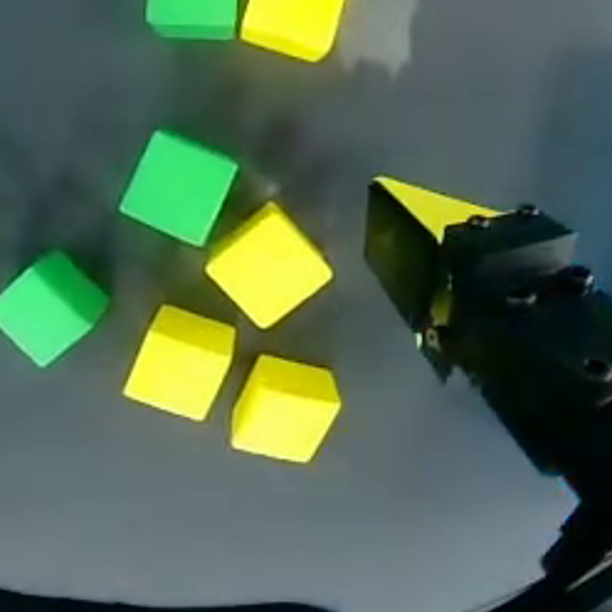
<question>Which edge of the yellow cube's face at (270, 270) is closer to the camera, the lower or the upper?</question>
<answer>Upper.</answer>
